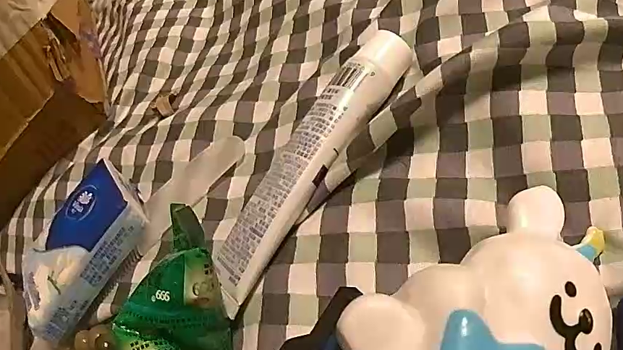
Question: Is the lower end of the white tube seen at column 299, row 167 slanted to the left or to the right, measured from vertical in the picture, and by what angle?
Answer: left by 34 degrees

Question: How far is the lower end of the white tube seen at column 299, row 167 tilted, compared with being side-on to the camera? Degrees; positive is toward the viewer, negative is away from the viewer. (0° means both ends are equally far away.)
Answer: 11

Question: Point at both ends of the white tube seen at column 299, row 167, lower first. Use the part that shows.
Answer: column 215, row 306 and column 398, row 35

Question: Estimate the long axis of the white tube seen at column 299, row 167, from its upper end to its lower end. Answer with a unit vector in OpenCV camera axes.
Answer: [-0.56, 0.81, -0.17]

